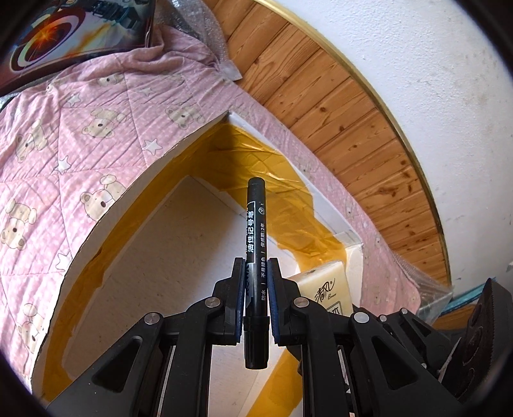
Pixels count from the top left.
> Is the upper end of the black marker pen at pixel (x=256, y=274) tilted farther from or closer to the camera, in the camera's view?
Farther
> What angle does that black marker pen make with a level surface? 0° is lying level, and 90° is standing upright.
4°
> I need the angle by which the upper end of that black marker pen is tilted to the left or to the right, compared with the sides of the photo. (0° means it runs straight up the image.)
1° right
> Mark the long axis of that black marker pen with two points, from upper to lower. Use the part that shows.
(x=257, y=177) and (x=255, y=369)
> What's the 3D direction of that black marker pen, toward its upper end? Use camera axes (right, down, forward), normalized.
[0.01, -0.85, 0.52]
